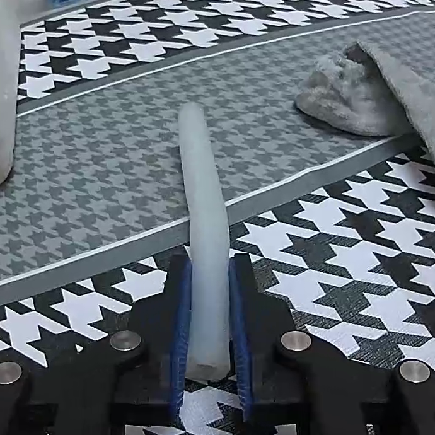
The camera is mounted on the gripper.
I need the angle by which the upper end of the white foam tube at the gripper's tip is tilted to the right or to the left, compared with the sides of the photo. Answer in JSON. {"direction": "left", "degrees": 5}
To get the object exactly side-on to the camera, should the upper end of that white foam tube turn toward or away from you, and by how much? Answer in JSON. {"turn": "toward", "degrees": 39}
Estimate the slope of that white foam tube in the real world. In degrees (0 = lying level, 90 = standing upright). 2 degrees
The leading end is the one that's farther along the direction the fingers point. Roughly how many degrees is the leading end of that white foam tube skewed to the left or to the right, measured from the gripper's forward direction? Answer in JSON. {"direction": "left", "degrees": 5}
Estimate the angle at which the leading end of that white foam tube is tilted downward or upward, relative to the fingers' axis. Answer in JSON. {"direction": "up", "degrees": 29}
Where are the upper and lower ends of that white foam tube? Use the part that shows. (194, 102) and (219, 380)
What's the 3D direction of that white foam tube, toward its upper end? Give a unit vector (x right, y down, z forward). [-0.09, -0.79, 0.61]
